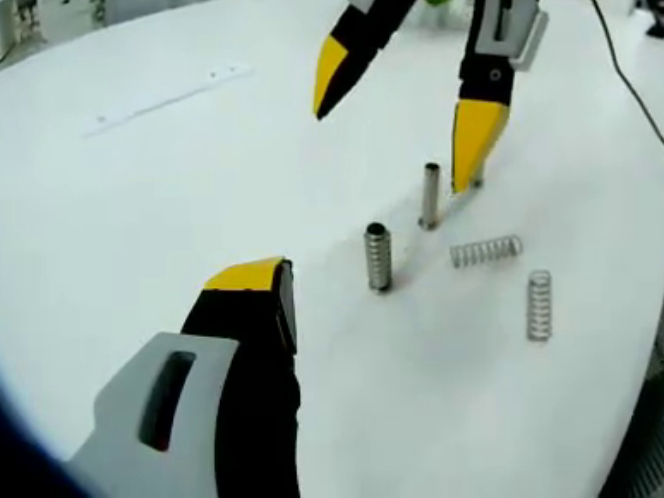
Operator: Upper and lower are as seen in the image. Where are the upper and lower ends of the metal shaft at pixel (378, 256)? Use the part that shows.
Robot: (377, 222) and (380, 291)
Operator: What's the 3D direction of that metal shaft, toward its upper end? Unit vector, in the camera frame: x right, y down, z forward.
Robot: (-0.09, -0.67, -0.74)
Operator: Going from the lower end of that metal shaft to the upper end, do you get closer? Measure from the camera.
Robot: Yes.
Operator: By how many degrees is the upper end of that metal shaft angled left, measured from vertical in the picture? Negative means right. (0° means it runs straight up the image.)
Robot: 3
